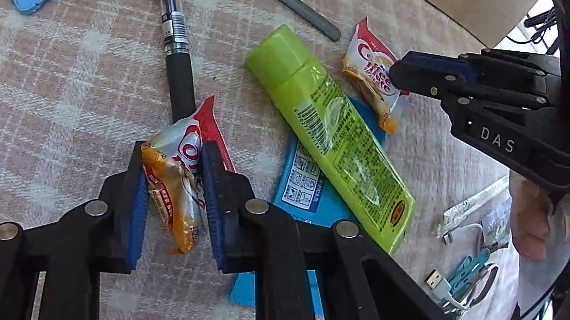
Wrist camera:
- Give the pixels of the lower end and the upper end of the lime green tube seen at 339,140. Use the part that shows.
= 404,245 and 263,40
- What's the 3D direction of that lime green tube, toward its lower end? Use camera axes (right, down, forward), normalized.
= (0.58, 0.70, 0.41)
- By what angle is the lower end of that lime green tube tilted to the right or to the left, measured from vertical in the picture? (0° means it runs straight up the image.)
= 34° right.
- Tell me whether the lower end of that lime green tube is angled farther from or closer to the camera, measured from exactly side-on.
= Farther.
